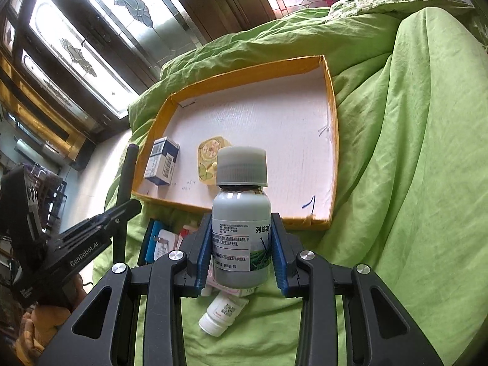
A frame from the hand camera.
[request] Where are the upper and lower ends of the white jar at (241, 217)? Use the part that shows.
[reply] (240, 146) and (242, 288)
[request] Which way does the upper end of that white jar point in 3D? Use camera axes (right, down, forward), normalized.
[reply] (-0.02, -0.98, 0.21)
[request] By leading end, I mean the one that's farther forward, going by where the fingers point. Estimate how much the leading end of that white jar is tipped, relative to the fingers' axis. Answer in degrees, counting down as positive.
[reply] -59
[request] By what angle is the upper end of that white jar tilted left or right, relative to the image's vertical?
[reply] 1° left
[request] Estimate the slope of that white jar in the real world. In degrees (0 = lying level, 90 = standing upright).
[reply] 10°
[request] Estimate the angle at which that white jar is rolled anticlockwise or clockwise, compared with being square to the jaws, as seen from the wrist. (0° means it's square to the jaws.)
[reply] 1° anticlockwise
